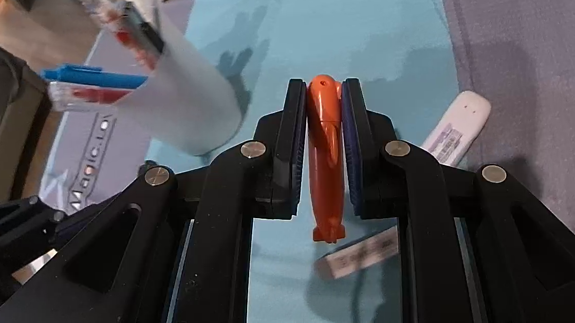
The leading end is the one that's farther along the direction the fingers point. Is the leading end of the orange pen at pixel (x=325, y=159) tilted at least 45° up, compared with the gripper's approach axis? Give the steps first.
Ends: upper (x=321, y=75); lower (x=329, y=243)
Axis, lower to upper (right, down, forward): x=-0.04, y=-0.97, z=-0.23
Fingers: x=0.09, y=-0.68, z=0.73
Result: Yes

